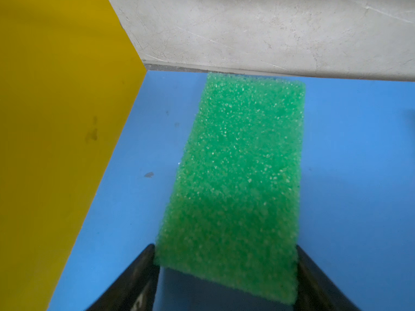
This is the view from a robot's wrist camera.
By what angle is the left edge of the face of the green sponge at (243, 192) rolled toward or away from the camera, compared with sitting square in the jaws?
away by 4°
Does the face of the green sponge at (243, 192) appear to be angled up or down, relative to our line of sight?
up
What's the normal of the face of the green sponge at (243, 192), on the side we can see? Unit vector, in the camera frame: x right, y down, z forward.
x=-0.14, y=-0.42, z=-0.90
